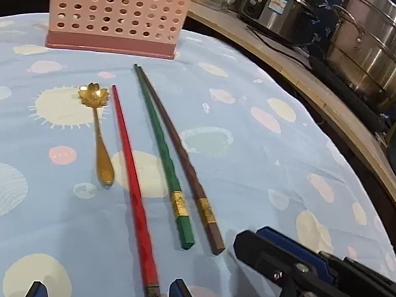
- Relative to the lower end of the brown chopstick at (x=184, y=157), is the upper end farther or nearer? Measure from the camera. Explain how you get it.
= Ends: upper (x=138, y=66); lower (x=220, y=253)
Axis, lower to upper (right, down, forward): (-0.34, -0.68, 0.65)
Result: farther
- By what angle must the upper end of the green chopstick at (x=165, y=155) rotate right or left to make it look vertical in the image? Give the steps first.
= Ends: upper (x=135, y=64); lower (x=188, y=248)
Result: turn it 16° right
